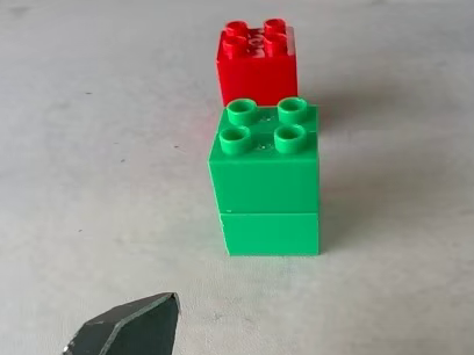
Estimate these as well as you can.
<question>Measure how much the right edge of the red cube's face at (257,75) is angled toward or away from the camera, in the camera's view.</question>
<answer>0 degrees</answer>
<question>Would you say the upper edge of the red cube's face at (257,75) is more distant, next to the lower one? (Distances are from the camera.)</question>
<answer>nope</answer>
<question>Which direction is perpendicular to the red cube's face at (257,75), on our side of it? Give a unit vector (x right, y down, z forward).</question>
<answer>x=-0.04, y=0.42, z=-0.91</answer>
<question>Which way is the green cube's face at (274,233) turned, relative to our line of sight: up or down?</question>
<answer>down</answer>
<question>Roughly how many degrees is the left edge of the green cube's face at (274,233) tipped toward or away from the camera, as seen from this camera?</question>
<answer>away by 4 degrees</answer>
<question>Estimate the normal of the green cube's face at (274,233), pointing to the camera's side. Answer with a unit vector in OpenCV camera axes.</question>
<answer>x=-0.11, y=0.59, z=-0.80</answer>
